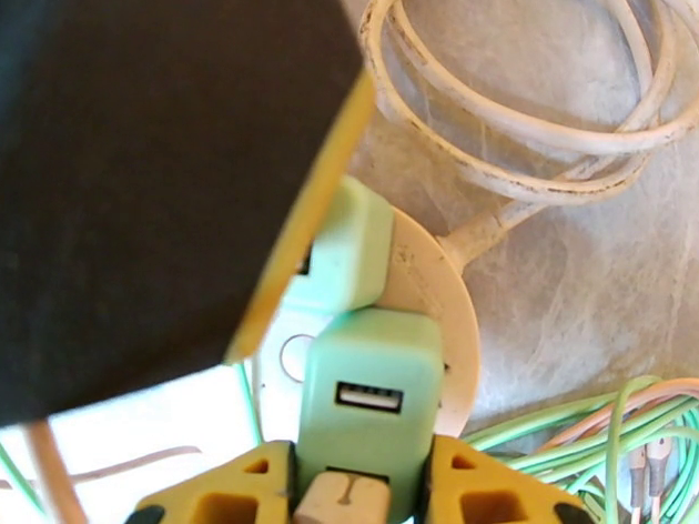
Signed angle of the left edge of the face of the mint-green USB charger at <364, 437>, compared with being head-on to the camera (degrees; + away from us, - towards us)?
2
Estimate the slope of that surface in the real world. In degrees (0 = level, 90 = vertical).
9 degrees
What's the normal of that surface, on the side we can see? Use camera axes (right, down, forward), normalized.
x=-0.06, y=-0.06, z=-1.00
